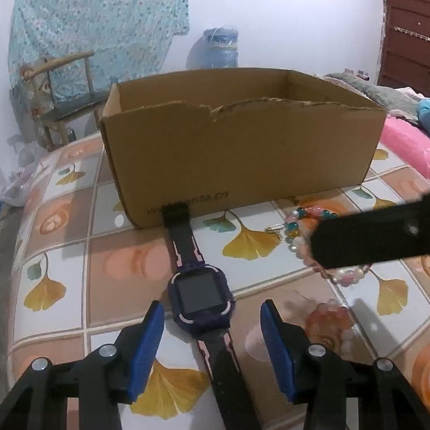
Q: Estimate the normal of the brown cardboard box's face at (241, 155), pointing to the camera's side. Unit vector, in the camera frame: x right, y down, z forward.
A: x=0.31, y=0.67, z=-0.67
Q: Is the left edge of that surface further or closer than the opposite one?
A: closer
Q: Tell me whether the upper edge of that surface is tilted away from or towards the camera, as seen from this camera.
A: towards
